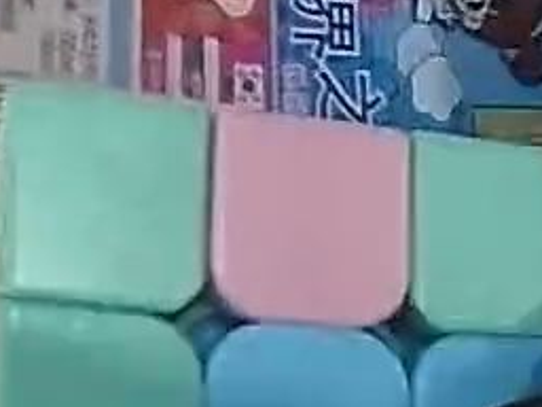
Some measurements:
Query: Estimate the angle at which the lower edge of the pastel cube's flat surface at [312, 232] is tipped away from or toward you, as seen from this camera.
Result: 5° toward me
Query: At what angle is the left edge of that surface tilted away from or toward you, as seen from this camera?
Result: 16° toward me
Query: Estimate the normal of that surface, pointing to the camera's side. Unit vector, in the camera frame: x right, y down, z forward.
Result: (0.25, -0.11, -0.96)
